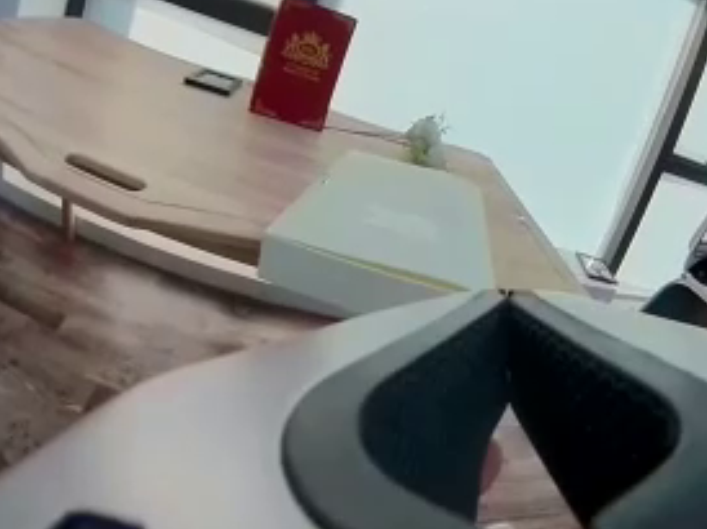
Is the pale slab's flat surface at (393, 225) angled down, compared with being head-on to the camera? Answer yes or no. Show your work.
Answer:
Normal (right, down, forward): x=0.18, y=-0.81, z=-0.55
Result: no
